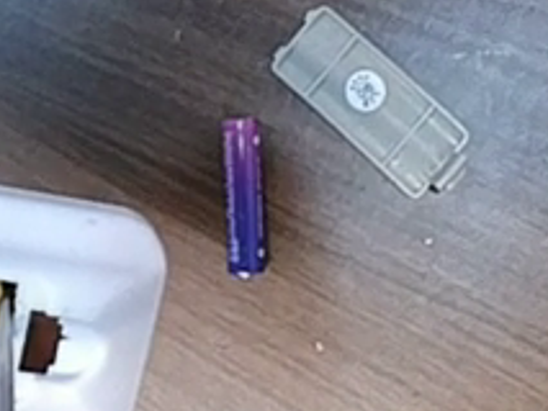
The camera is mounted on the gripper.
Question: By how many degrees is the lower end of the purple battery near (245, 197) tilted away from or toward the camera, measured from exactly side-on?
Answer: Away by 2°.

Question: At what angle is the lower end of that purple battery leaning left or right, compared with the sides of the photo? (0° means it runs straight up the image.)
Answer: Right by 3°.

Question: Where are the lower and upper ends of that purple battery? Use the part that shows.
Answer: (249, 276) and (240, 118)

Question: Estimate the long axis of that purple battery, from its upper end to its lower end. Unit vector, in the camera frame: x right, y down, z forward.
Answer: [0.06, 1.00, 0.05]

